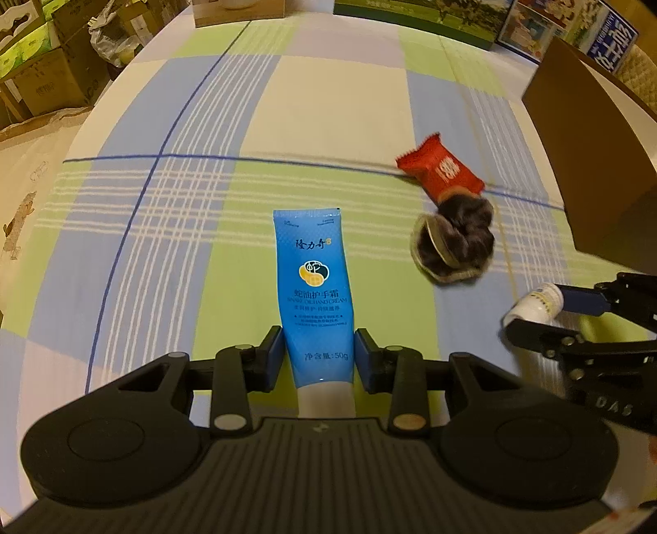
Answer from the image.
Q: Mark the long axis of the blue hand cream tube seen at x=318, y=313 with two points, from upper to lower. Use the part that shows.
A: x=309, y=207 and x=328, y=419
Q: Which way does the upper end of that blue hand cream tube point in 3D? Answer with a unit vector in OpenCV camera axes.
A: x=-0.10, y=-0.96, z=0.27
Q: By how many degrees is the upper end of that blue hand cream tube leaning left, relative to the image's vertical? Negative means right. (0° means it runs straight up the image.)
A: 5
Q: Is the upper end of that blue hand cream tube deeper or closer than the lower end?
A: Deeper.
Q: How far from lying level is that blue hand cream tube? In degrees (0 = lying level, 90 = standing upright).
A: 6°.
